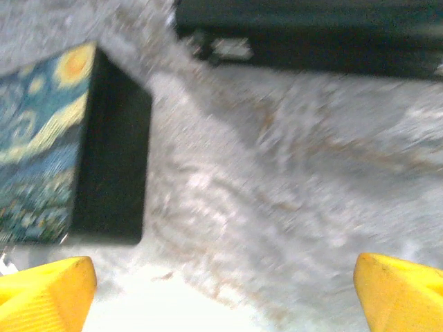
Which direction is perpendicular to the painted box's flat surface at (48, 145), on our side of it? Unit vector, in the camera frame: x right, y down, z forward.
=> x=-0.37, y=-0.29, z=-0.88
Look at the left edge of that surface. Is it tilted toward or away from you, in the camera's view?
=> Away from me.
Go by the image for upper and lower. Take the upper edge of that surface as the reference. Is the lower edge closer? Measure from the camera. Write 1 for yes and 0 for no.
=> 1
